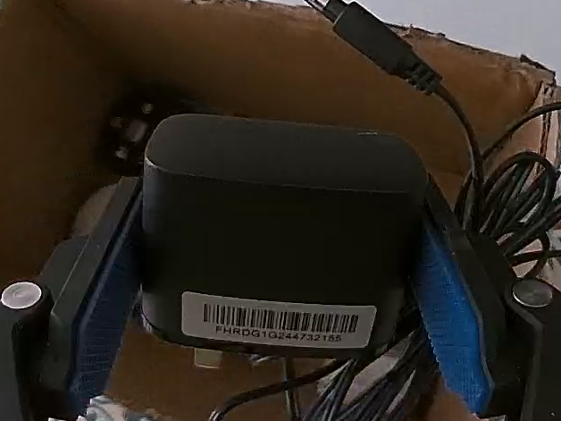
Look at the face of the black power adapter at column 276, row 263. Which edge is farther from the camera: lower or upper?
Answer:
The lower edge
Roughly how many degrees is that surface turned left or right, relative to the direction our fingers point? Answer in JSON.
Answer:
{"direction": "none", "degrees": 0}
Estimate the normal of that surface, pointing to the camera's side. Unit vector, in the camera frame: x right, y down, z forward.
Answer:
(0.02, 0.47, -0.88)
